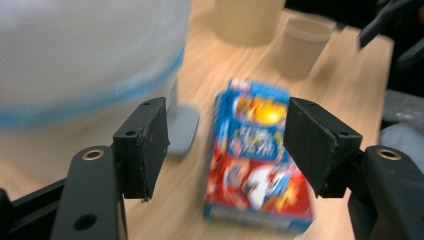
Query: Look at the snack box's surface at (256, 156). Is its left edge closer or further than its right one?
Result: closer
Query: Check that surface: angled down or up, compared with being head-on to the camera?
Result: up
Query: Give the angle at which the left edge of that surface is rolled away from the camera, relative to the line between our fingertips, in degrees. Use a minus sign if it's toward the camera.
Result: -5
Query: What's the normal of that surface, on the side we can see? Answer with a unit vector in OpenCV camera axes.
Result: [0.08, -0.69, -0.72]
